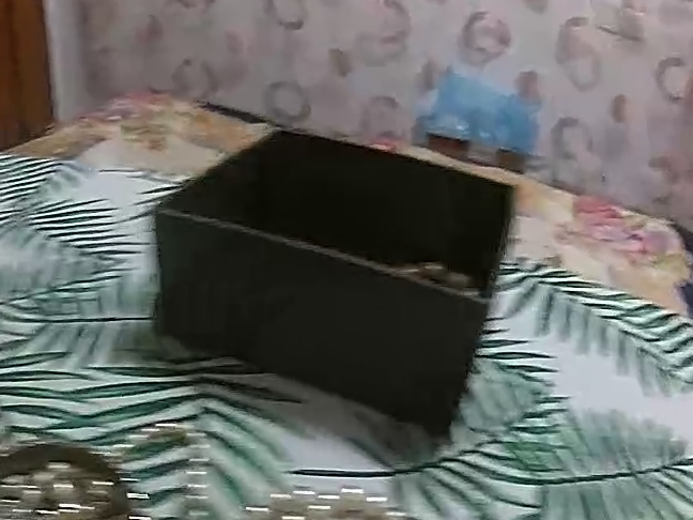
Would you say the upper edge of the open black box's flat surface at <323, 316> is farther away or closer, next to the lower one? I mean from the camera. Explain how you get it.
Normal (right, down, forward): (-0.31, 0.42, -0.85)
Result: Closer
